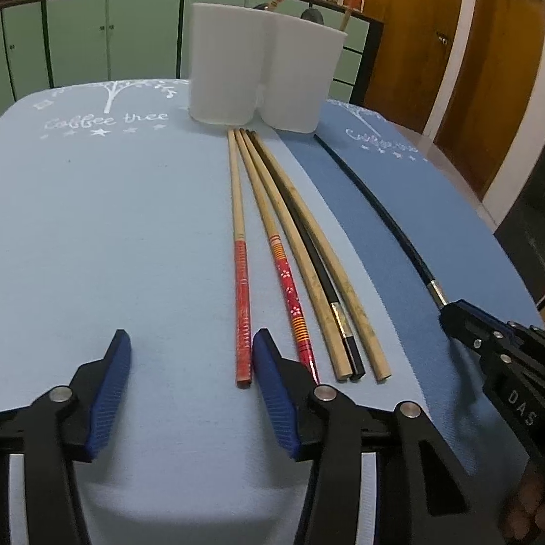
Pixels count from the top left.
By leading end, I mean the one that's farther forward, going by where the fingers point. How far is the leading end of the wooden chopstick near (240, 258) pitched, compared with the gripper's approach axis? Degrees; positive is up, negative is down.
33
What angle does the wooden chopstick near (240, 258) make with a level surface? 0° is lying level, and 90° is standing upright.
1°
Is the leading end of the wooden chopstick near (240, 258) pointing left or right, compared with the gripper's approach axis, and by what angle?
right by 5°
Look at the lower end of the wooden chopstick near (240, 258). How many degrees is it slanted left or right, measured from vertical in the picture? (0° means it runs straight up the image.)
right by 3°
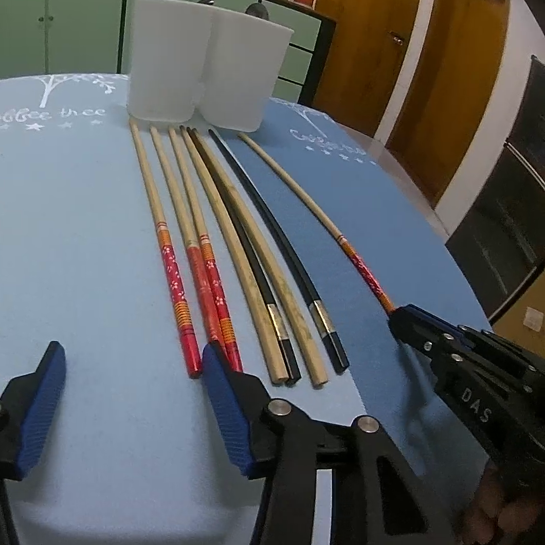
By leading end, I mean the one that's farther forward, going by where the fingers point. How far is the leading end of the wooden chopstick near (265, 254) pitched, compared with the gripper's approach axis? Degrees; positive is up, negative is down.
34
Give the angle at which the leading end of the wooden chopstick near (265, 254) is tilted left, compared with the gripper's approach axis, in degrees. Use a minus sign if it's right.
10
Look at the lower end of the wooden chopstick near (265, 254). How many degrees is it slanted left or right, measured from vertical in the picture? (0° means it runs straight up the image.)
right by 27°
